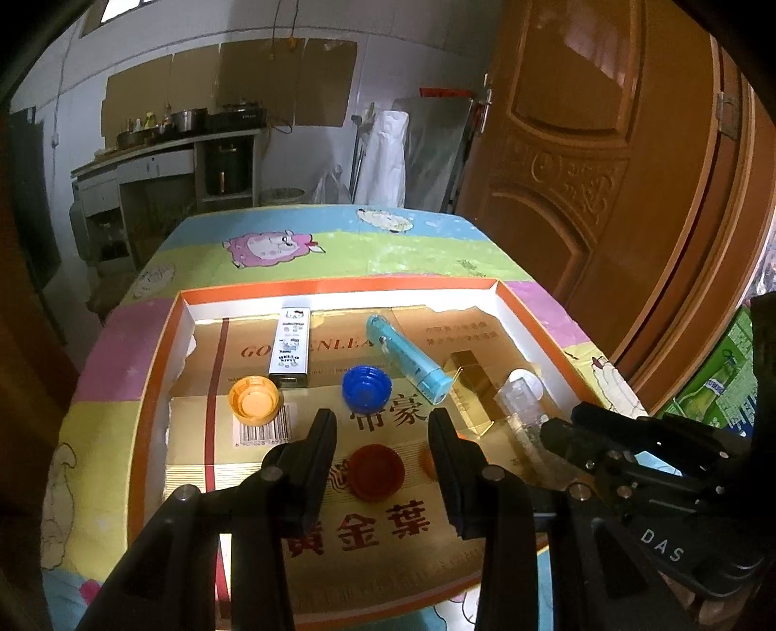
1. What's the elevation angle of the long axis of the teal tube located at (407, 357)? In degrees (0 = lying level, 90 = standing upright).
2 degrees
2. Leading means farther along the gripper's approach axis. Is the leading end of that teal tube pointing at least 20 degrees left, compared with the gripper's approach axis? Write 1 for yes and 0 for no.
1
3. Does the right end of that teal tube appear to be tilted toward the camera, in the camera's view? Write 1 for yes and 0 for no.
1
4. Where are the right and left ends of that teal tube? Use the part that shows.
(447, 396) and (367, 319)
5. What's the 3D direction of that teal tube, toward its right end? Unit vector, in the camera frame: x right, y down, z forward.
x=0.58, y=0.51, z=-0.64
